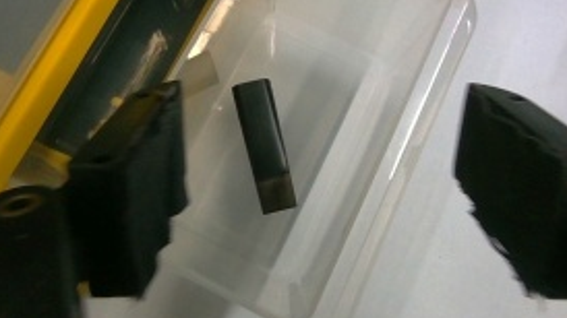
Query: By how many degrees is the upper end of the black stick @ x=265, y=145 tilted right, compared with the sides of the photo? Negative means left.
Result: -14
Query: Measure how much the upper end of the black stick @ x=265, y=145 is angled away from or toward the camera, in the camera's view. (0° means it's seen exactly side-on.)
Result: 3° away.
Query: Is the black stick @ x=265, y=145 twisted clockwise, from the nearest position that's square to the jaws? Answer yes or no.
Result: No.
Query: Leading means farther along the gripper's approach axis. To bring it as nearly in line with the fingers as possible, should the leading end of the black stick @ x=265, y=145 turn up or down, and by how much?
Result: Turn it 64° down.
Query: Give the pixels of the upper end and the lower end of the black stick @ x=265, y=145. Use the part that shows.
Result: x=250, y=81 and x=281, y=210
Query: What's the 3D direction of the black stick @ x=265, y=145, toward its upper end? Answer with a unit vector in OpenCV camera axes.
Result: x=-0.24, y=-0.97, z=0.02
